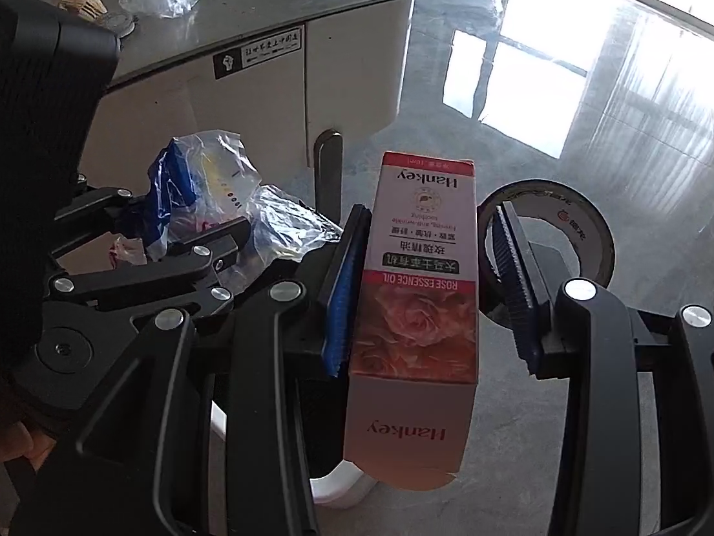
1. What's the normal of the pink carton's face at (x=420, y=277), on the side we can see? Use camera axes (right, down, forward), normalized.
[-0.04, -0.48, -0.88]
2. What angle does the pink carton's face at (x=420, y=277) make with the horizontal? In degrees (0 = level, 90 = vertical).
6 degrees
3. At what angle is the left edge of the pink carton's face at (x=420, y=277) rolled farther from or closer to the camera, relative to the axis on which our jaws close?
closer to the camera by 6 degrees
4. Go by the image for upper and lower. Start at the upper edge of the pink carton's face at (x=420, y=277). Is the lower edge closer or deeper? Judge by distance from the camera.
closer
